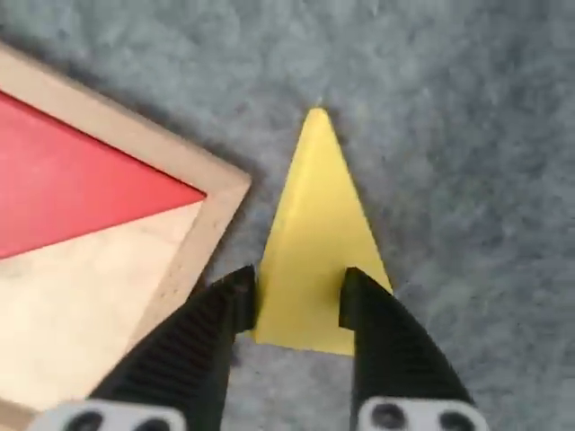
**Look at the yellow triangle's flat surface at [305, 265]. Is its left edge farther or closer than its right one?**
Closer

